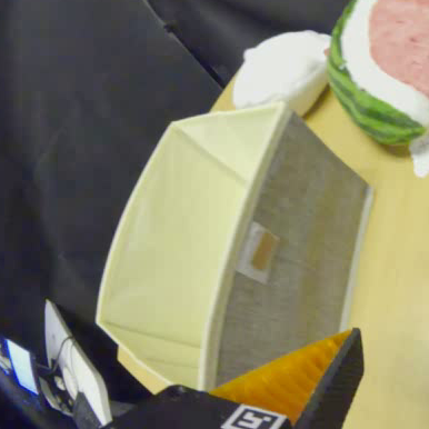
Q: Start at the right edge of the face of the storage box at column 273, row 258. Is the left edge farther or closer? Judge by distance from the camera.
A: closer
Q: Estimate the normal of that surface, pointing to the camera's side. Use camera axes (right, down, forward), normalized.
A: [0.59, 0.05, -0.81]
